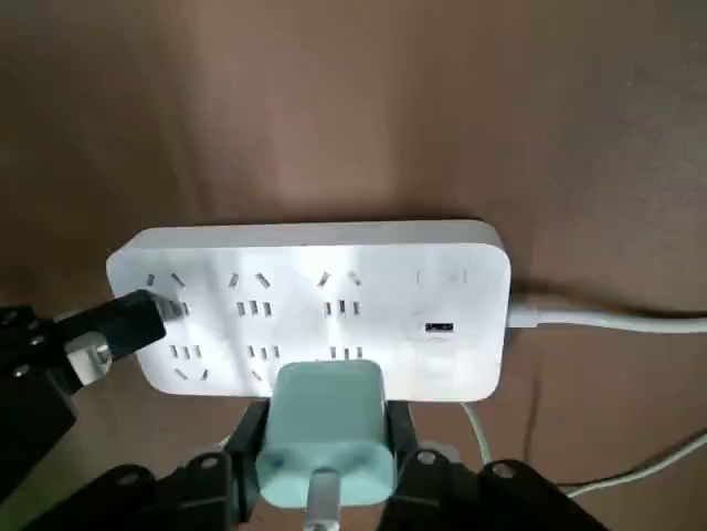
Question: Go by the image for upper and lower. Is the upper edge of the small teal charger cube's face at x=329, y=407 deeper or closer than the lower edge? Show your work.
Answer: Normal (right, down, forward): (-0.02, -0.91, -0.41)
Result: deeper

